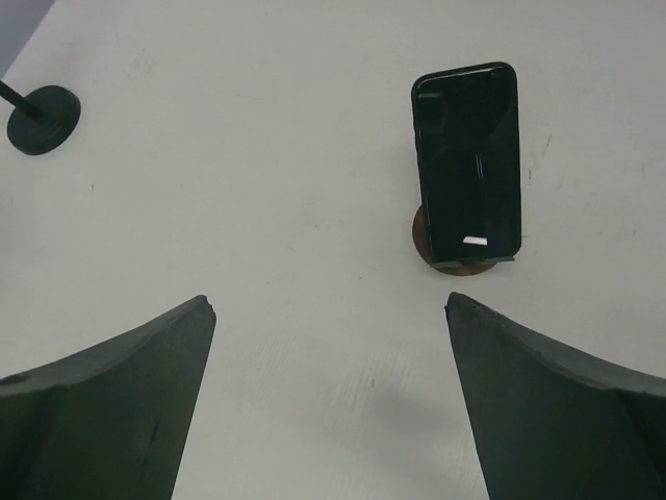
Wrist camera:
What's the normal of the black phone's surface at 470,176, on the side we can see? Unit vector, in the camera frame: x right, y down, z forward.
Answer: (-0.23, 0.29, -0.93)
